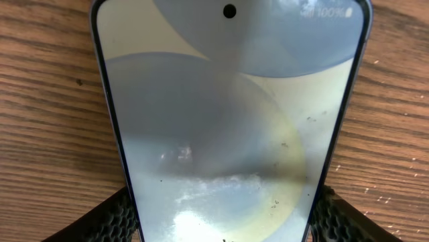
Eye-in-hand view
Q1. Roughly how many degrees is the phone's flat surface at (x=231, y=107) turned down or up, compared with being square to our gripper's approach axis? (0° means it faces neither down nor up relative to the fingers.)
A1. 1° down

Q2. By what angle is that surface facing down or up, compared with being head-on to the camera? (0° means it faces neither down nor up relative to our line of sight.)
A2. 24° down

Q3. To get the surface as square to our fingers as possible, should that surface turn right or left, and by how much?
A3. 0°

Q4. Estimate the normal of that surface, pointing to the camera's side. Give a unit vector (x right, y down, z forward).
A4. [0.00, 0.46, -0.89]

